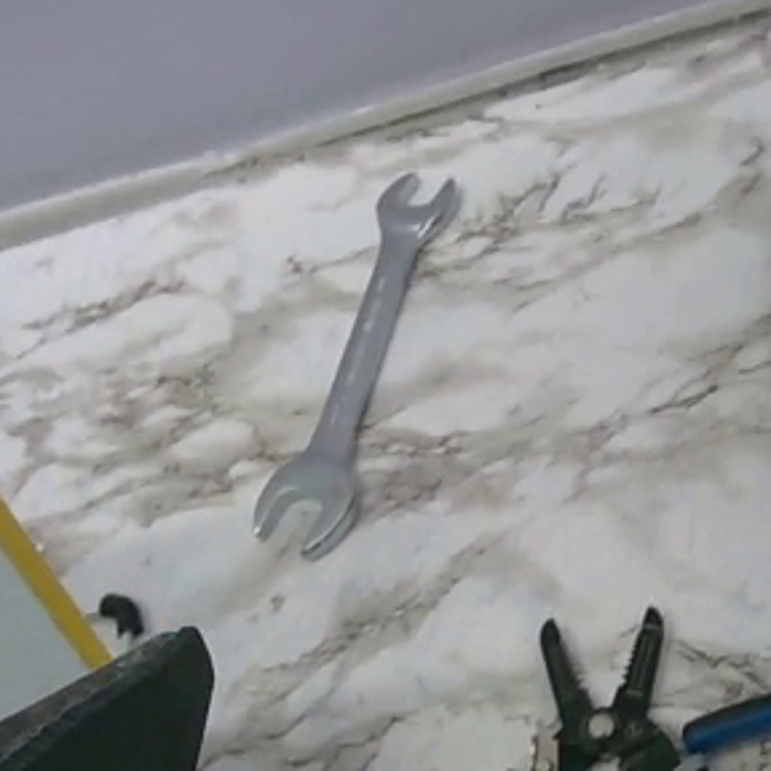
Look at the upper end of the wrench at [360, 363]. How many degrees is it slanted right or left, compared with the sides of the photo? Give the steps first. Ends: upper [426, 169]; lower [296, 553]
Result: 19° right
